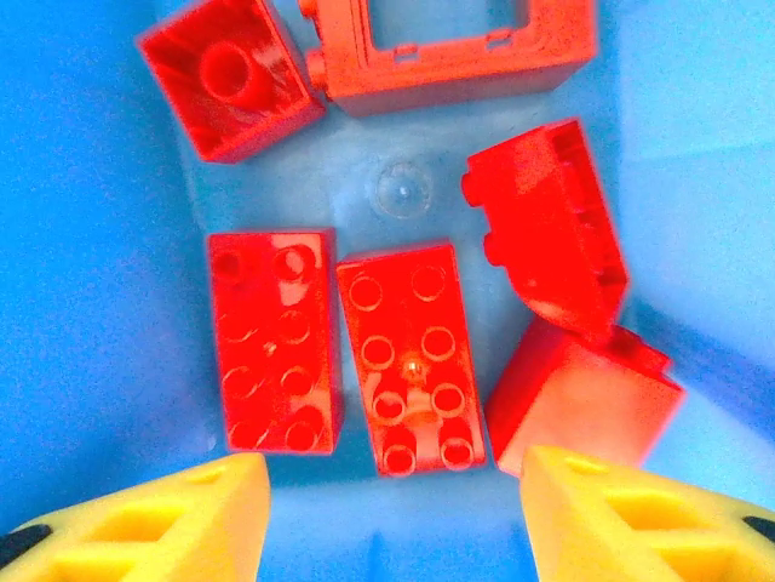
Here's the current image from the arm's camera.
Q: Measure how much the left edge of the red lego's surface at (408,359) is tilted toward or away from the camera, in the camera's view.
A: Away by 3°.
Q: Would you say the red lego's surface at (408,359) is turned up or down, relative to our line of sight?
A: Down.
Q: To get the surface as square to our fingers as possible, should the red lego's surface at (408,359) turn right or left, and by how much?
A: Turn it right by 6°.
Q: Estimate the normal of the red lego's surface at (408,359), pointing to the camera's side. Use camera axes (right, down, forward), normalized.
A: (-0.10, 0.15, -0.98)
